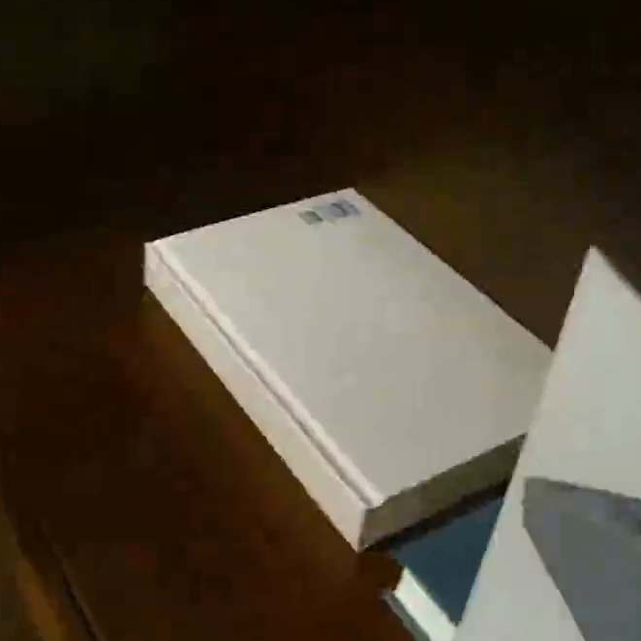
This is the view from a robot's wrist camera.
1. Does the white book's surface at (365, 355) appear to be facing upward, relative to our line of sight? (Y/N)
Y
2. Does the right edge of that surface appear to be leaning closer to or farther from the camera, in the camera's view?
Farther
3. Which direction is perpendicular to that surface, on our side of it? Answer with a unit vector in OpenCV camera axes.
x=0.09, y=-0.77, z=-0.63
